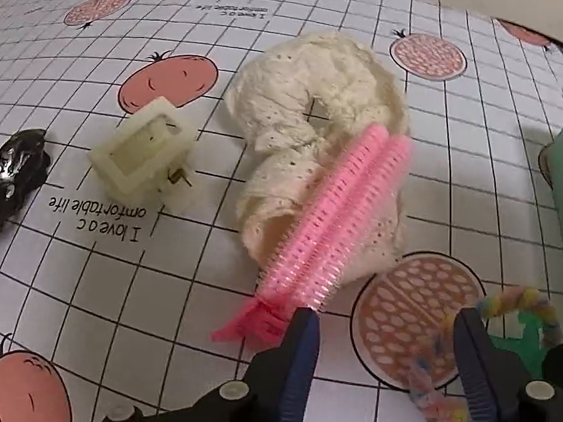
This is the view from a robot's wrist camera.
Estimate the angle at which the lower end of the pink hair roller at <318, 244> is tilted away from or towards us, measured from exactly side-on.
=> 8 deg towards.
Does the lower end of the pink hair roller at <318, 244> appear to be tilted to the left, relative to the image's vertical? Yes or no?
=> Yes.
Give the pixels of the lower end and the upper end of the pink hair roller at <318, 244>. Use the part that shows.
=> <241, 359> and <399, 131>
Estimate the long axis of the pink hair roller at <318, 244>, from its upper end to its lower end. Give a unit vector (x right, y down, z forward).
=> x=-0.59, y=0.80, z=-0.13
